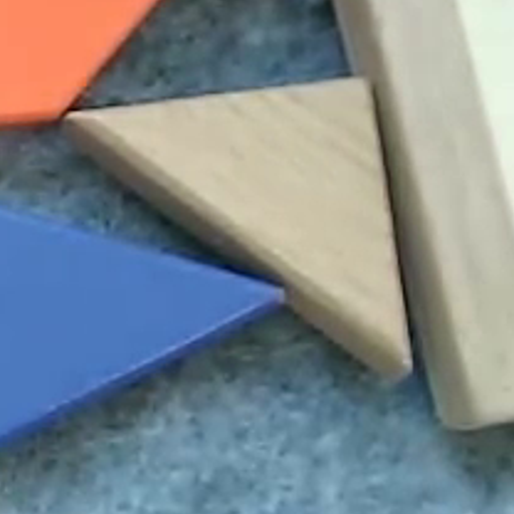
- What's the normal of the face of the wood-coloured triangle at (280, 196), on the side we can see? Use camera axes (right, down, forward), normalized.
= (0.23, -0.27, -0.93)
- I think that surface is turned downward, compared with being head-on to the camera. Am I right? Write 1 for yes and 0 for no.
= 0
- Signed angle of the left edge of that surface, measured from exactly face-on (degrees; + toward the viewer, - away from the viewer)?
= 15
